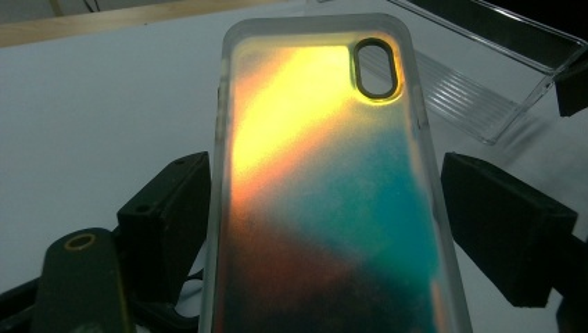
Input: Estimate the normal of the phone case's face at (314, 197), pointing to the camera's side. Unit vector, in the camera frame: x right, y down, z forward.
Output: (-0.02, -0.35, -0.94)
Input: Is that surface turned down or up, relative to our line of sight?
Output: up
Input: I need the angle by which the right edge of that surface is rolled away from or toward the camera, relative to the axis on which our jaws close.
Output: toward the camera by 1 degree
